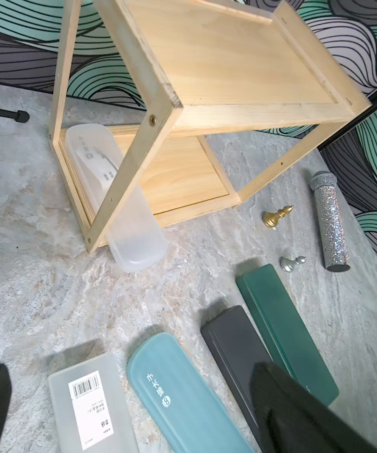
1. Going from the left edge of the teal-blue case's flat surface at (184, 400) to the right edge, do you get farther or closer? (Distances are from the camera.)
farther
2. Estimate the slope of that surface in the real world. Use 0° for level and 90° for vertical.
2°
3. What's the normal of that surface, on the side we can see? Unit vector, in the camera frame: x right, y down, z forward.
[0.53, -0.46, -0.71]
